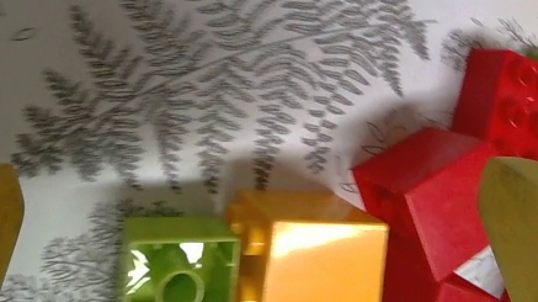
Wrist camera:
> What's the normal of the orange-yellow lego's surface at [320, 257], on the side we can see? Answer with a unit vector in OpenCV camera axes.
[0.37, 0.21, -0.90]
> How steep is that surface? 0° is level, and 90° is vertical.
1°
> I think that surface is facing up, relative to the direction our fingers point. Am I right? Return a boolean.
true
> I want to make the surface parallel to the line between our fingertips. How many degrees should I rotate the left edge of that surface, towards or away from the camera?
turn it away from the camera by 19°
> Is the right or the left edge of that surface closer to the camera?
left
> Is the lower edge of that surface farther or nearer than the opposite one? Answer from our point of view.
farther
